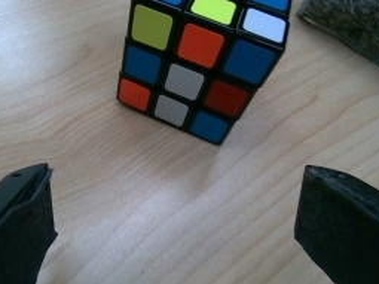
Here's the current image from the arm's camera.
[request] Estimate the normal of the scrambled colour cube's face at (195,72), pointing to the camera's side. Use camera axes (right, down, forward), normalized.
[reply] (-0.28, 0.70, -0.65)
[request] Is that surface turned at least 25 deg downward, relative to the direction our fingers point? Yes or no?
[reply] Yes.
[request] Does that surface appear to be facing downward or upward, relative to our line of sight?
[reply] Down.
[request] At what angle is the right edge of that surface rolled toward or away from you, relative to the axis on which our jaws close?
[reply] Toward by 21 deg.
